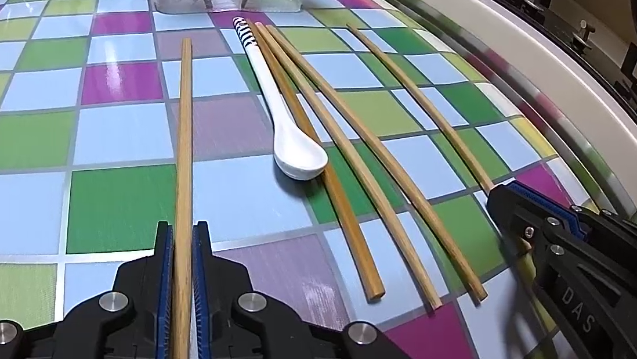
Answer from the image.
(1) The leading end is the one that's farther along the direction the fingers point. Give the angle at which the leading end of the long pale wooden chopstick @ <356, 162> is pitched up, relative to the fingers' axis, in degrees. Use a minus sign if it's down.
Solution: 27
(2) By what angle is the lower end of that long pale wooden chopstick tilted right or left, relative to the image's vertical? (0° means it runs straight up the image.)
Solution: right by 32 degrees
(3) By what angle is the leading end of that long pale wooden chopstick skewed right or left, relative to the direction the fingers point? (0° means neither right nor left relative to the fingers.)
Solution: left by 10 degrees
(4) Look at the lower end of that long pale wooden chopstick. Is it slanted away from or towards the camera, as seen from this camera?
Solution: towards the camera
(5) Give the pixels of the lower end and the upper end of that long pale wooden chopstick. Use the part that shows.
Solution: <436, 308> and <257, 25>
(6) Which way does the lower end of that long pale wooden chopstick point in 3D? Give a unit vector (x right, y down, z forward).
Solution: x=0.40, y=0.73, z=-0.55
